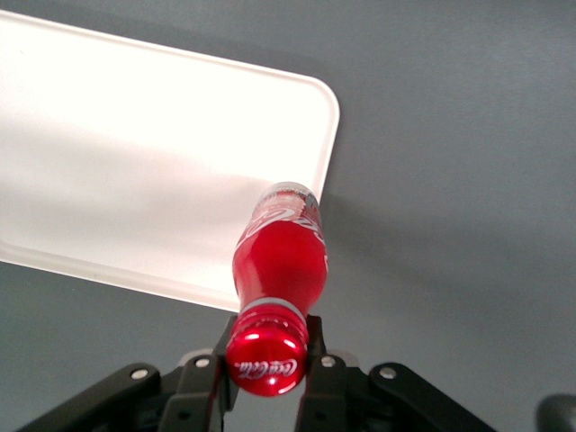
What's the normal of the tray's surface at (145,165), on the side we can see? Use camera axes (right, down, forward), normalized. x=-0.07, y=0.31, z=-0.95
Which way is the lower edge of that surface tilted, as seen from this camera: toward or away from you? Away from me.
